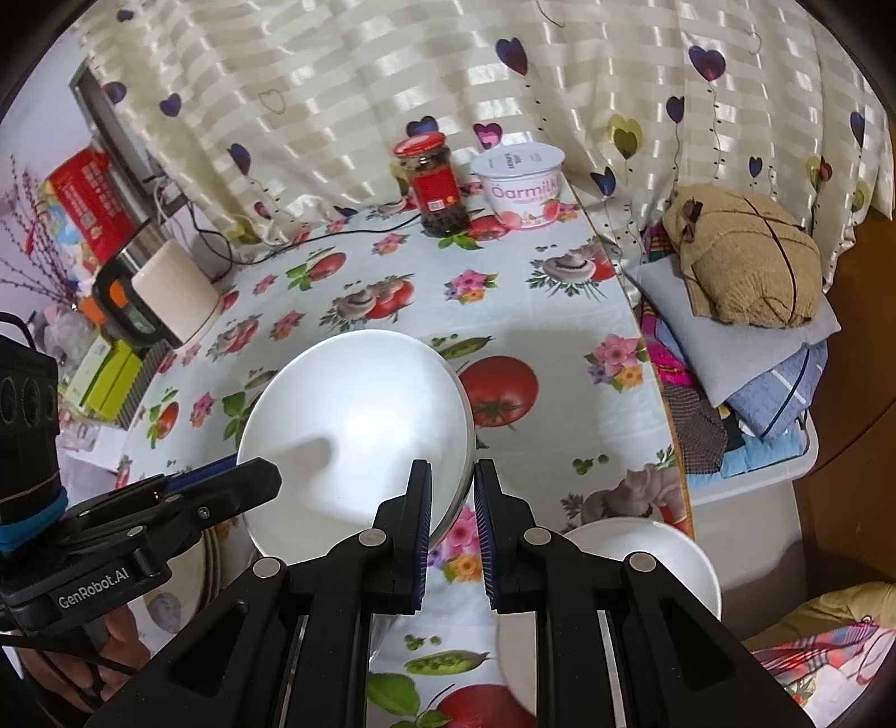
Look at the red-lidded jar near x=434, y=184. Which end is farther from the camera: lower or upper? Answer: lower
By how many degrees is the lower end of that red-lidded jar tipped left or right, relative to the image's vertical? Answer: right by 19°
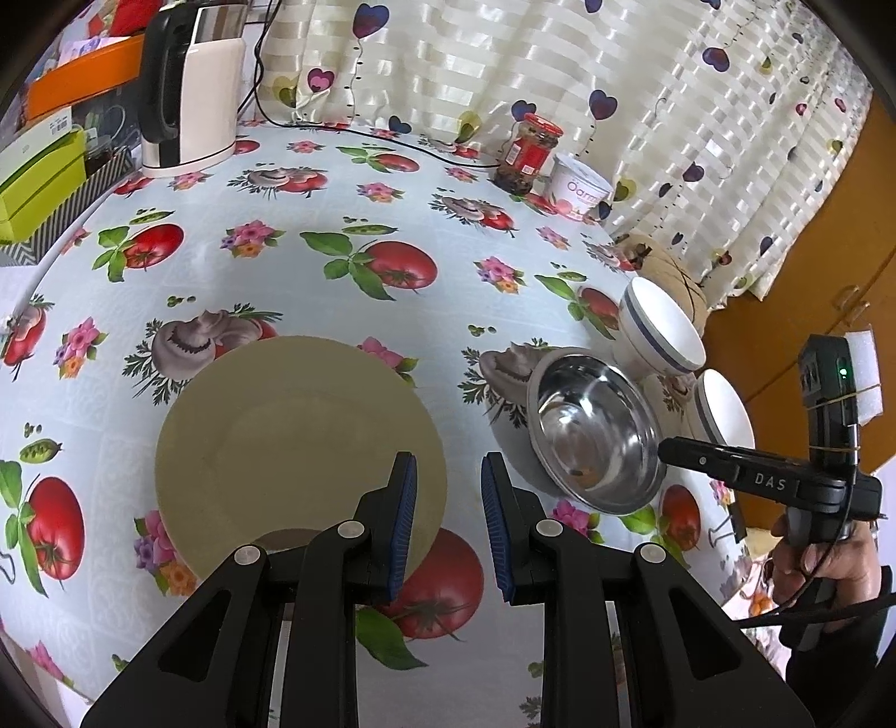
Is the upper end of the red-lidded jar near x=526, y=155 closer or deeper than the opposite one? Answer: closer
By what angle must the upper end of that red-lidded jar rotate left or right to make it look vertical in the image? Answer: turn it left by 29°
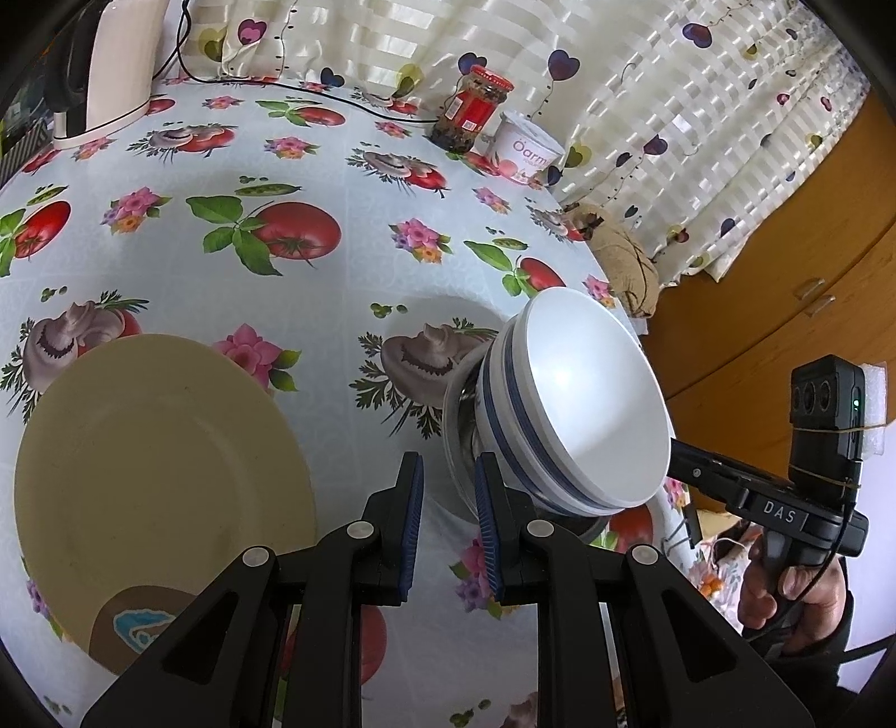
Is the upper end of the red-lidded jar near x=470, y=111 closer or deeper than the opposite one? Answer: closer
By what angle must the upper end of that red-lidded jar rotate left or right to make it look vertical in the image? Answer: turn it left by 35°
